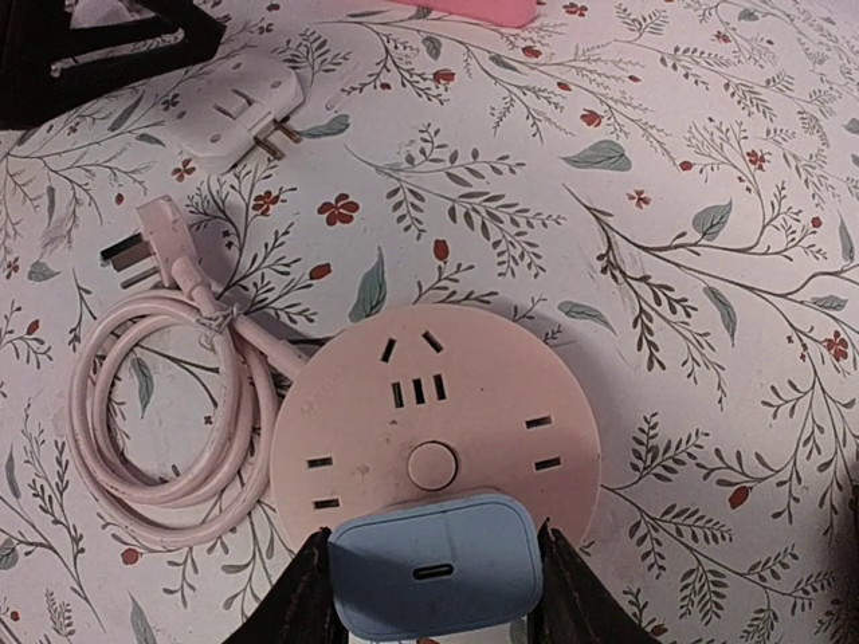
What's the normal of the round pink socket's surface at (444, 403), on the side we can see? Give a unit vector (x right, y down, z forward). (-0.05, -0.30, -0.95)
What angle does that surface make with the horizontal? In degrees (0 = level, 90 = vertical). 1°
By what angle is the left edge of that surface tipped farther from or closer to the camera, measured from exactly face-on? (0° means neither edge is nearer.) 1° farther from the camera
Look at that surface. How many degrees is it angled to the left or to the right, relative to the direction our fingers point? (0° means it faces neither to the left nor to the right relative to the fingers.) 2° to the left
